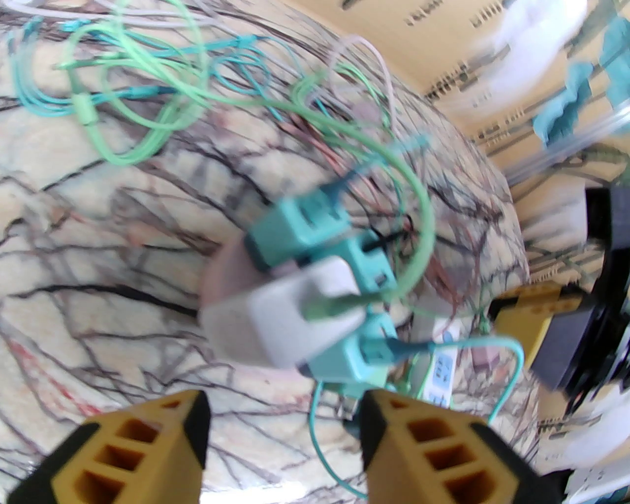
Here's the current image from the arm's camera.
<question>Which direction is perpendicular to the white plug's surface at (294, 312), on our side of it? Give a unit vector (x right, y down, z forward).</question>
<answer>(0.58, -0.27, -0.76)</answer>
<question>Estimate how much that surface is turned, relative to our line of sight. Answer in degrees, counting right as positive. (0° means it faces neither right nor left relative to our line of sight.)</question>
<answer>33</answer>
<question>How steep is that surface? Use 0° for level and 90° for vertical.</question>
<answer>2 degrees</answer>
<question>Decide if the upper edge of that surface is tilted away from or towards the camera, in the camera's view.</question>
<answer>Away from the camera</answer>
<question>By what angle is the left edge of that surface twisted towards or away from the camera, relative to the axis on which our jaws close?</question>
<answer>28 degrees towards the camera</answer>
